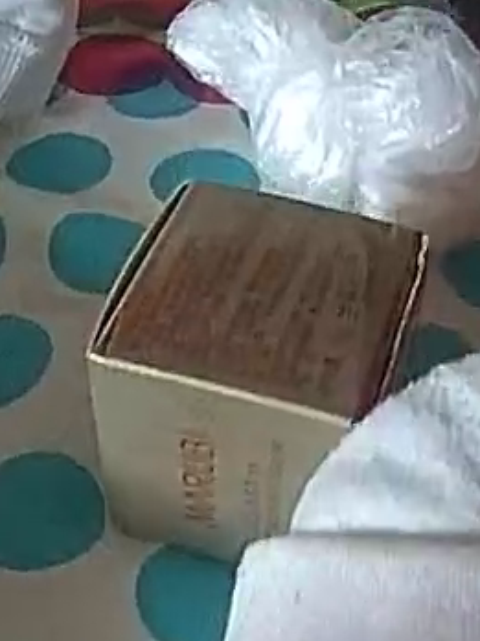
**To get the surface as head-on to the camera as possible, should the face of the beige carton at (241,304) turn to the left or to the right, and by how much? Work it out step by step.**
Normal (right, down, forward): x=-0.02, y=-0.68, z=-0.73
Result: Turn it 1° right

